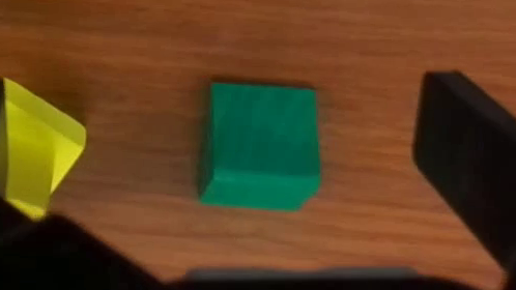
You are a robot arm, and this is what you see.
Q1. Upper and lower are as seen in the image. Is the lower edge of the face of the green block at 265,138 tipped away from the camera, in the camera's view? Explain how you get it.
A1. Normal (right, down, forward): x=0.17, y=-0.44, z=-0.88
Result: No

